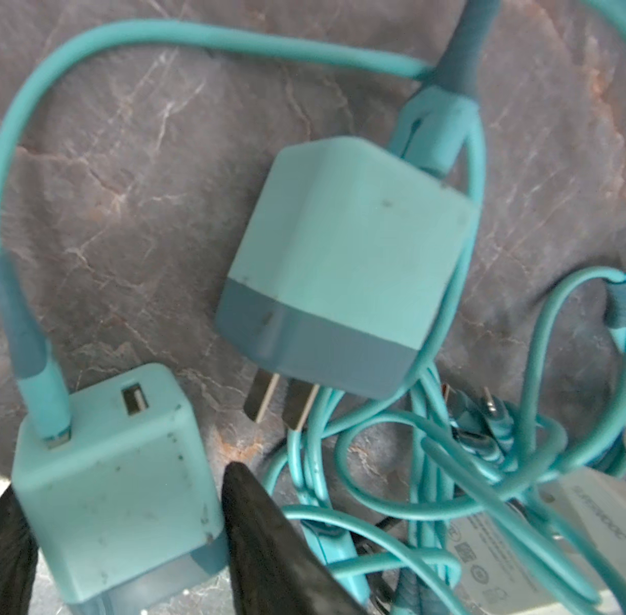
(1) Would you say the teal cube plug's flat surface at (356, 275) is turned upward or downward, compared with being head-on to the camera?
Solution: down
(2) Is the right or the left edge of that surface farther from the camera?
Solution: right
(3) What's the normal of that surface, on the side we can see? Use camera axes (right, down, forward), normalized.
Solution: [0.59, 0.28, -0.75]
